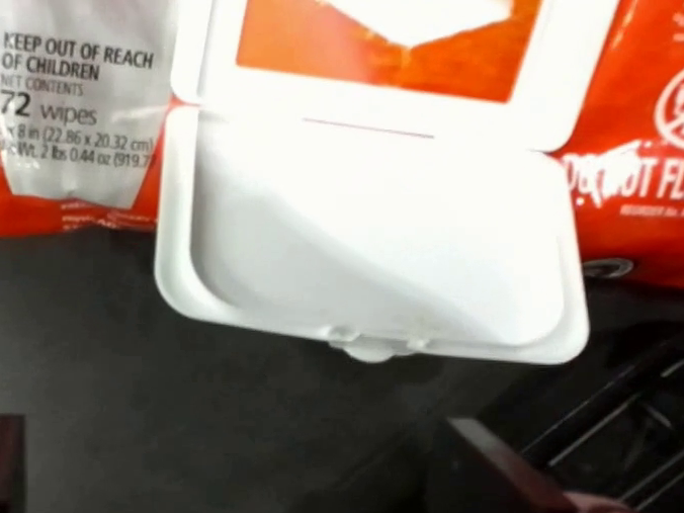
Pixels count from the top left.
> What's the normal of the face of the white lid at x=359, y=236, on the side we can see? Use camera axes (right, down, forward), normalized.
(0.34, -0.43, -0.84)
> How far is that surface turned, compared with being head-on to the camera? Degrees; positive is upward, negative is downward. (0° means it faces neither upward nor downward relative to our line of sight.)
29
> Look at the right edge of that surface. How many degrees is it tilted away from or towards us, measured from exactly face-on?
23 deg away
